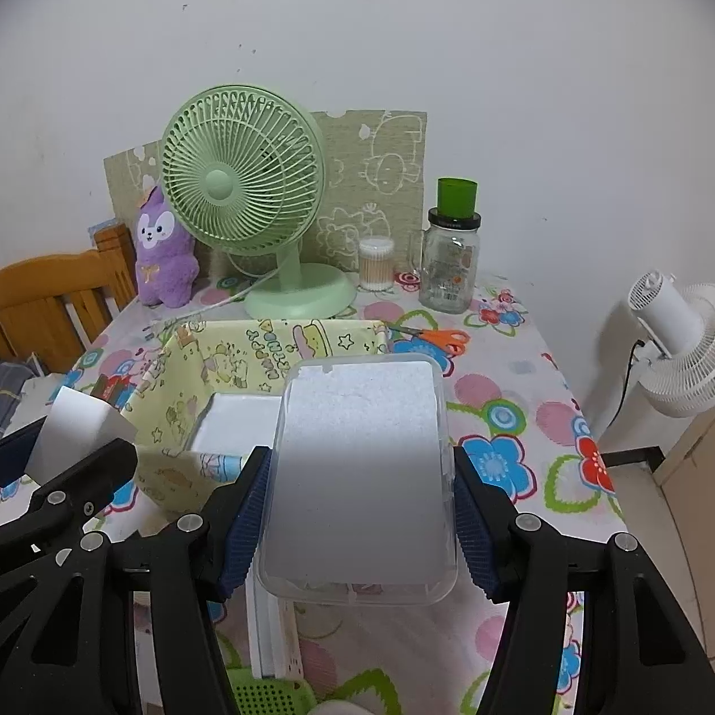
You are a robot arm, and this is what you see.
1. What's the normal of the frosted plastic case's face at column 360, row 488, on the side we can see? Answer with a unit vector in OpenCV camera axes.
x=-0.14, y=-0.60, z=-0.79
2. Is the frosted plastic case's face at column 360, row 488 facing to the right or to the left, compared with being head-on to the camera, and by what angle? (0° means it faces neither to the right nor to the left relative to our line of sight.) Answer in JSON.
{"direction": "left", "degrees": 8}
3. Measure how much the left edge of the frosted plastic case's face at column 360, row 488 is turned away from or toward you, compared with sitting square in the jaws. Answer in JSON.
{"direction": "away", "degrees": 8}
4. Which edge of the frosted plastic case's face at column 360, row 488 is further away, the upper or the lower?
the upper edge
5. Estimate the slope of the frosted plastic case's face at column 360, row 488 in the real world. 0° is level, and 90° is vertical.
15 degrees
